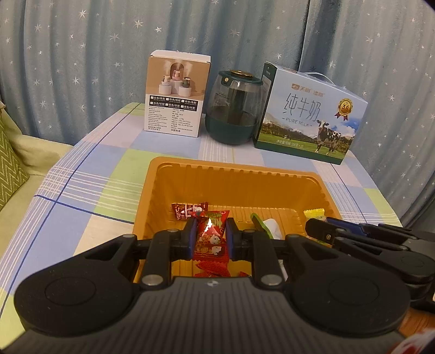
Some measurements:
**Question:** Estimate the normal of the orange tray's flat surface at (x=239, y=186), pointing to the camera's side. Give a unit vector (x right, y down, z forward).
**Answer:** x=0.10, y=0.49, z=-0.87

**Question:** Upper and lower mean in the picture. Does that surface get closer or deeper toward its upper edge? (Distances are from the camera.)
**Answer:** closer

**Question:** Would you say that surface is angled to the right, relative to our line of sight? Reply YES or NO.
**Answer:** YES

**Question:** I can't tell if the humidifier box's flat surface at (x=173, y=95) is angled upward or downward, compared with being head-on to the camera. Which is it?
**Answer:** downward

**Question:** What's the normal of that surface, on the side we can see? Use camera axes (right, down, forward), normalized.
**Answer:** x=0.04, y=0.61, z=-0.79

